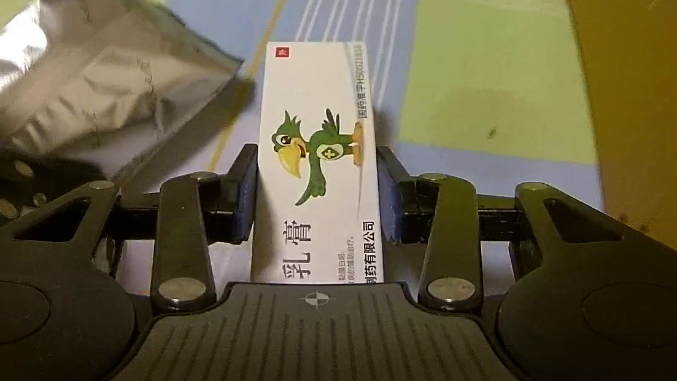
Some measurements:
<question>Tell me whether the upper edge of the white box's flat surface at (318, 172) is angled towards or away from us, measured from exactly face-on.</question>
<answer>Away from us.</answer>
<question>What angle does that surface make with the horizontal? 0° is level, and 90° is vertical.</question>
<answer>1 degree.</answer>
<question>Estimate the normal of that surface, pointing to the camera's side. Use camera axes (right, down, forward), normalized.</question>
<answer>x=0.01, y=-0.37, z=-0.93</answer>
